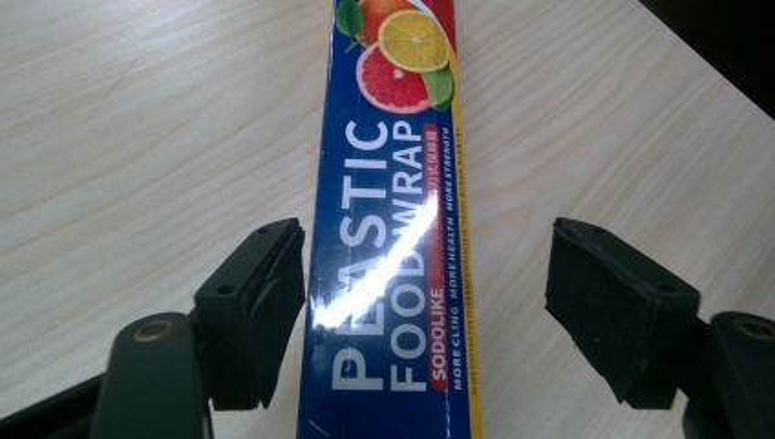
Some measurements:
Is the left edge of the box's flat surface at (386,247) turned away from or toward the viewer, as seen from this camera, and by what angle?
7 degrees toward.
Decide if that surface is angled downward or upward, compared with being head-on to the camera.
Up.
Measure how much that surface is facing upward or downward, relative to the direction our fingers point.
40 degrees up.
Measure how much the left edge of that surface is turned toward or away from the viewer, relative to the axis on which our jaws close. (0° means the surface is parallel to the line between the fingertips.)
6 degrees toward.
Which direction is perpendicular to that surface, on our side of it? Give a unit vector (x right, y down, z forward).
[0.11, -0.36, -0.93]
